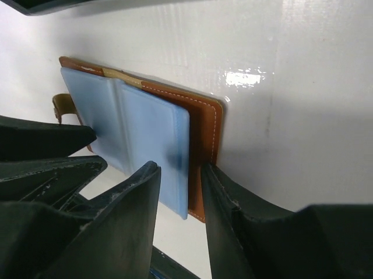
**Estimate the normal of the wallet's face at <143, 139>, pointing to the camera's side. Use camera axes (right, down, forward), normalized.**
x=-0.65, y=0.42, z=-0.63

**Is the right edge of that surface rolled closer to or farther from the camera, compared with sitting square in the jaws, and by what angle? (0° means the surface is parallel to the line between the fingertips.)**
41° closer to the camera.

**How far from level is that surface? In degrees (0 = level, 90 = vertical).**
5°.

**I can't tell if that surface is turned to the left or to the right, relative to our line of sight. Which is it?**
To the left.

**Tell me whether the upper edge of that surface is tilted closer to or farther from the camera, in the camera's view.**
Closer to the camera.

